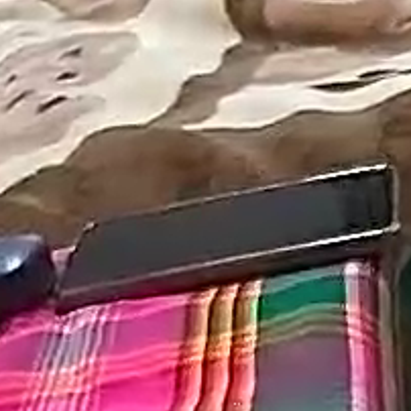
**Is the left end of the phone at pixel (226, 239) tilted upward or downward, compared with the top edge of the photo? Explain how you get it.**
Ends: left (53, 275); right (400, 206)
Result: down

